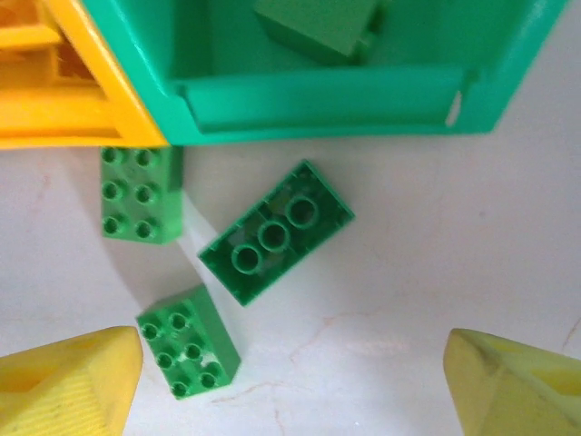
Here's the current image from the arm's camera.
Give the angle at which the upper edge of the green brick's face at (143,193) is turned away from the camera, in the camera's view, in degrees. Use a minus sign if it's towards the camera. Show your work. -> Normal (right, down, forward): (-0.14, 0.17, -0.98)
Result: -7
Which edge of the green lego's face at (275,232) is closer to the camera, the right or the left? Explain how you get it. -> Normal (right, down, forward): (-0.17, 0.11, -0.98)
Result: The right edge.
